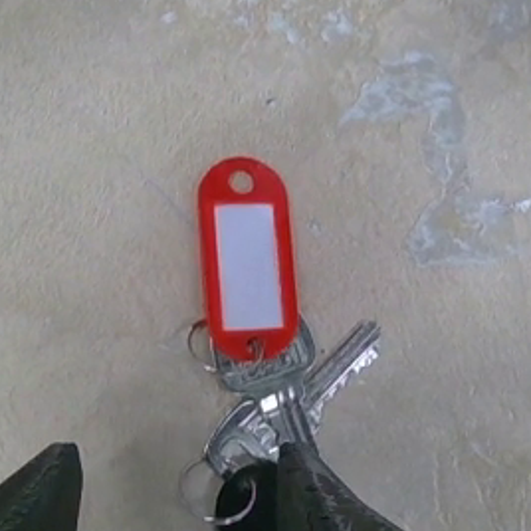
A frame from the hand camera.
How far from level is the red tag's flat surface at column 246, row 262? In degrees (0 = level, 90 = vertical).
4°
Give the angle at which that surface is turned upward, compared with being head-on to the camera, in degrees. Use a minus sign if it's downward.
13
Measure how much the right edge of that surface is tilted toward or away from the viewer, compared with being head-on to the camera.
13° away
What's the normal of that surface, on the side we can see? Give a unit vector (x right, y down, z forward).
[0.25, -0.21, -0.94]
